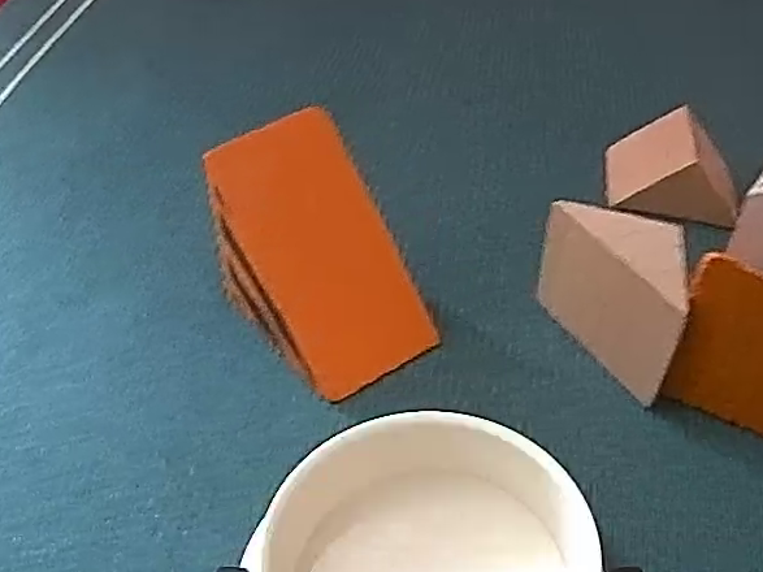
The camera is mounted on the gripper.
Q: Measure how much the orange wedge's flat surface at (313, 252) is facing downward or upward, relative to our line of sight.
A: up by 8°
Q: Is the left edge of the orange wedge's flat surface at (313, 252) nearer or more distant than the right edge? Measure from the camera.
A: nearer
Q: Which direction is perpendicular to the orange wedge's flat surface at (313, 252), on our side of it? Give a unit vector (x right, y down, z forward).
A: [0.34, -0.09, -0.94]
